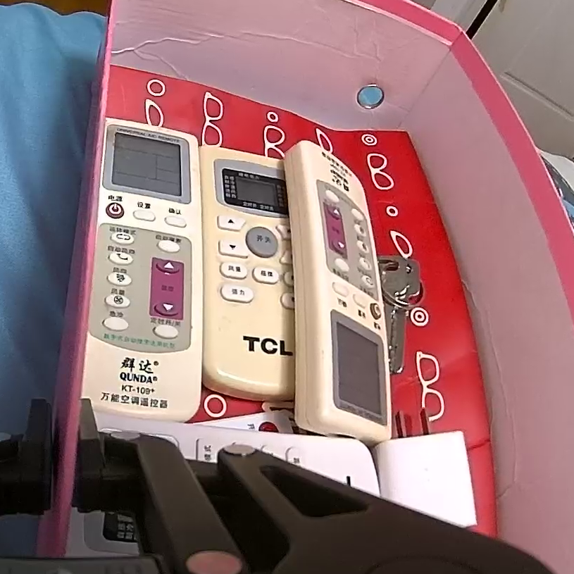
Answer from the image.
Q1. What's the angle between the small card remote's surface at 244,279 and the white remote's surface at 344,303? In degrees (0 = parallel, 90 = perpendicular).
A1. 24 degrees

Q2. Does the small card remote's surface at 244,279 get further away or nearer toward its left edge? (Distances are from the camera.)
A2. nearer

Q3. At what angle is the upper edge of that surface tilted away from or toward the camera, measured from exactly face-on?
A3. 29 degrees away

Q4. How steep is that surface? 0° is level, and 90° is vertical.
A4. 11 degrees

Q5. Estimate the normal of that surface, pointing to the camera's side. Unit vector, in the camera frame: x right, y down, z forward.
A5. [0.36, -0.45, -0.82]

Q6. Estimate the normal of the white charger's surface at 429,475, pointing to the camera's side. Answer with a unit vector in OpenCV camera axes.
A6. [0.30, -0.59, -0.75]

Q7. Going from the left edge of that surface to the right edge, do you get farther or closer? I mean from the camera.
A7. farther

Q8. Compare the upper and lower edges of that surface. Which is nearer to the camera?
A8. lower

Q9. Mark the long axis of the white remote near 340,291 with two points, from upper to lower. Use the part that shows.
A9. 315,139 and 349,445

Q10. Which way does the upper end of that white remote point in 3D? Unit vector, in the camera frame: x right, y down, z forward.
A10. [-0.05, -0.87, 0.49]

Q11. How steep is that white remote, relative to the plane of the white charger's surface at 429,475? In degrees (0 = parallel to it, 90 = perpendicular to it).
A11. 8 degrees

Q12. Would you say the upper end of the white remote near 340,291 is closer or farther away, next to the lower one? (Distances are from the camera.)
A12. farther away

